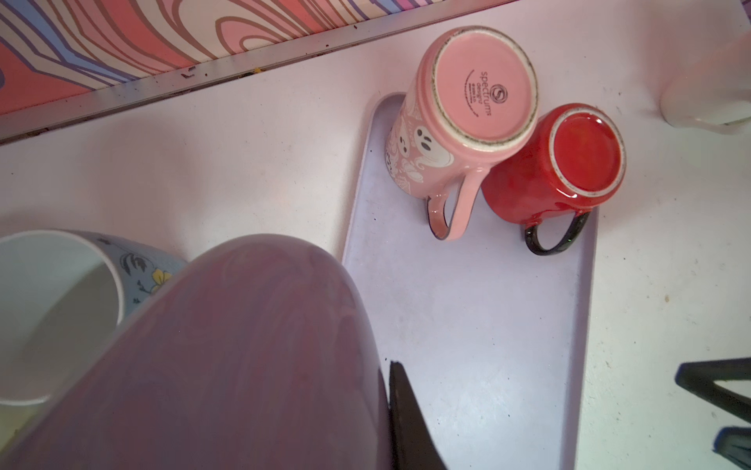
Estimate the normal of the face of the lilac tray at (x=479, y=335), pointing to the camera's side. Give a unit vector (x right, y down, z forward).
x=0.14, y=-0.08, z=-0.99
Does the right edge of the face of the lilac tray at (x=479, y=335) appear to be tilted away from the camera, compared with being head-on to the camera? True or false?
true
